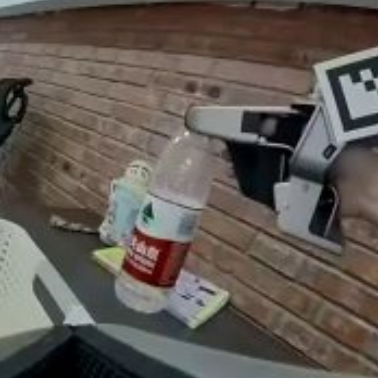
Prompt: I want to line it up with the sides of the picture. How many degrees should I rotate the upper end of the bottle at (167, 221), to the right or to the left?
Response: turn it to the left by 19°

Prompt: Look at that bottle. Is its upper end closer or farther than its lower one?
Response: closer

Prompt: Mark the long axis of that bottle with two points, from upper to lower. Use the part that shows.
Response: (196, 133) and (134, 309)

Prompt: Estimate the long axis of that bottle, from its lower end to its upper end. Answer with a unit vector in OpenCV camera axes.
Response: [0.31, -0.94, -0.11]

